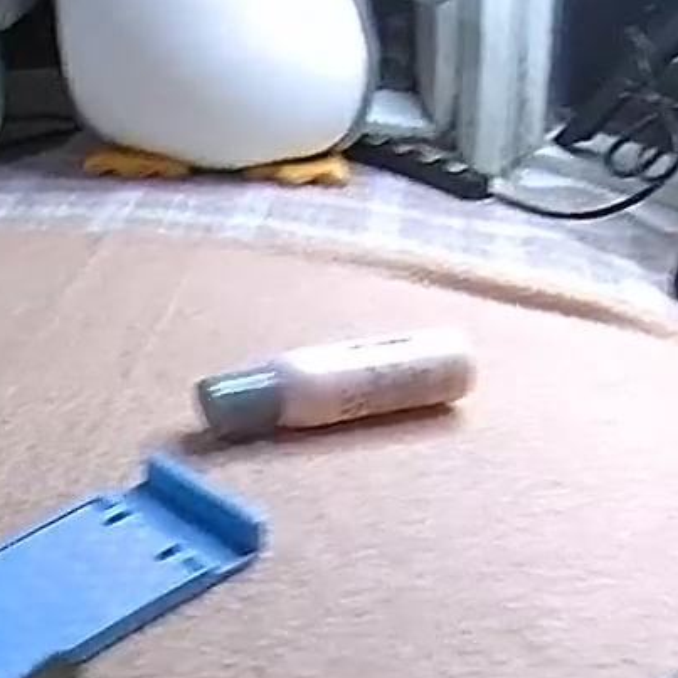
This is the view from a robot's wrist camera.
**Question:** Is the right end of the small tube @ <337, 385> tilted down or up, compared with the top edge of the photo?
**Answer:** up

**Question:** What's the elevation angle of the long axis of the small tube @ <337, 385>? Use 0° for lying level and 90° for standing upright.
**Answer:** 4 degrees

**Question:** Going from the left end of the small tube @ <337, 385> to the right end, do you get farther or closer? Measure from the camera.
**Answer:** farther

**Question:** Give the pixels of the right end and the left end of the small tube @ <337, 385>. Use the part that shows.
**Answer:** <474, 362> and <201, 415>

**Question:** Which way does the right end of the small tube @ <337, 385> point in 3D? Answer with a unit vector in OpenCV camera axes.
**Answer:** x=0.88, y=-0.21, z=0.43

